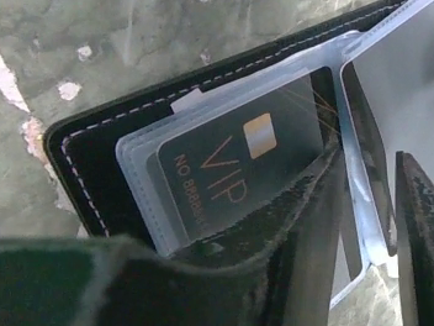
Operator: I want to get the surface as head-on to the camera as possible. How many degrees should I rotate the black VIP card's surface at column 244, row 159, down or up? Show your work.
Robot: Normal (right, down, forward): x=0.47, y=0.29, z=-0.83
Result: turn it up by 19°
